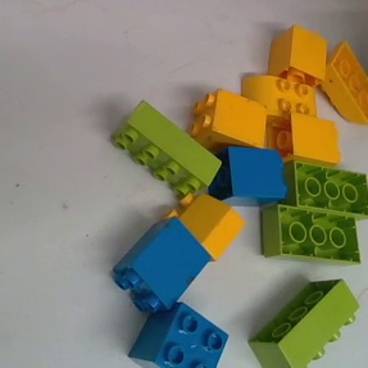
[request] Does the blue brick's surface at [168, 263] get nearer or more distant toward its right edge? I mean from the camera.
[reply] more distant
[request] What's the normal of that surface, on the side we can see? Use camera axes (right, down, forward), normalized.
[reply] [0.40, -0.23, -0.89]
